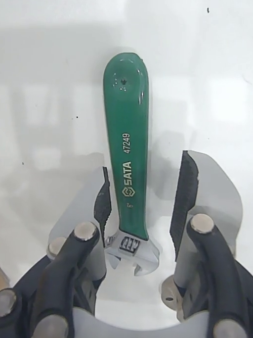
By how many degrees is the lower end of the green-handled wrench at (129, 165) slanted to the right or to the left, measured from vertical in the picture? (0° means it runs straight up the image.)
right by 2 degrees
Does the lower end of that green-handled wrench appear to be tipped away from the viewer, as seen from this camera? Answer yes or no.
yes
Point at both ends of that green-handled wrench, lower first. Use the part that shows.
(133, 275) and (124, 53)
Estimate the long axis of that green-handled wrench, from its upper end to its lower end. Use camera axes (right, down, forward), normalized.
[0.04, 0.85, 0.53]
